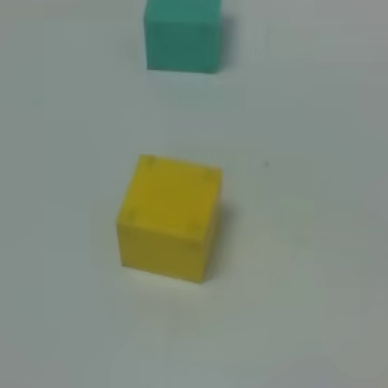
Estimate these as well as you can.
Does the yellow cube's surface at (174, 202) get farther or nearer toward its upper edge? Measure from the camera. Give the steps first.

Normal (right, down, forward): x=0.01, y=-0.57, z=-0.82
Result: Farther.

